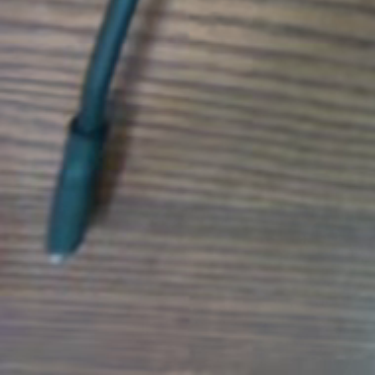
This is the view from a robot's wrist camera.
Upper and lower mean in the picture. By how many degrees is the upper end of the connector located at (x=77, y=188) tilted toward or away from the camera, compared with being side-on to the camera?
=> toward by 45°
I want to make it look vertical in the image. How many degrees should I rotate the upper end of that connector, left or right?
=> turn it left by 12°
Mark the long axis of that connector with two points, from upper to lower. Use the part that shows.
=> (x=92, y=120) and (x=60, y=261)
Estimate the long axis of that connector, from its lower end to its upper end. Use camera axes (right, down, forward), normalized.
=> [0.13, -0.70, -0.70]
